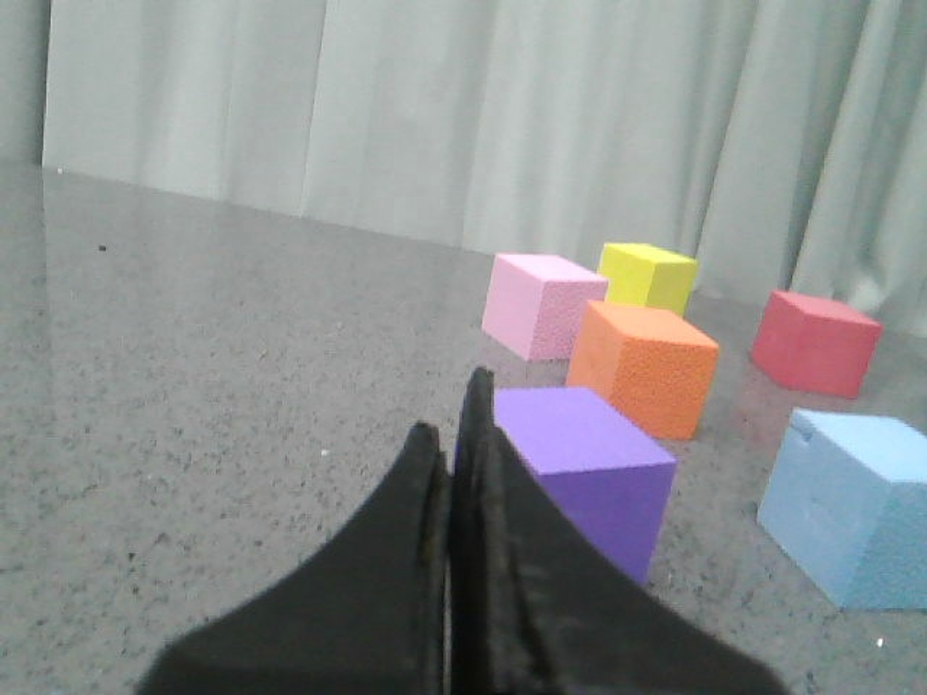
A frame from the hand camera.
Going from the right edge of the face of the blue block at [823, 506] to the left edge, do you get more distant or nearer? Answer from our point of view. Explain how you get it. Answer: Normal (right, down, forward): (-0.97, -0.12, -0.23)
Result: more distant
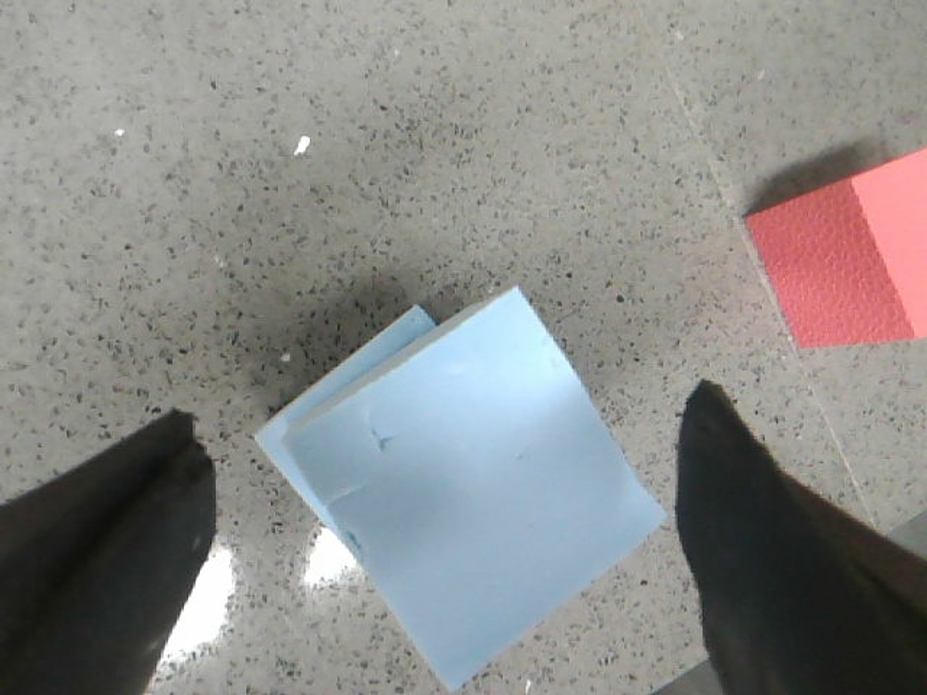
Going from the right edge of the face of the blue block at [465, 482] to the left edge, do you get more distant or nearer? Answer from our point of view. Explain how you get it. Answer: Normal (right, down, forward): (0.21, -0.05, -0.98)
Result: nearer
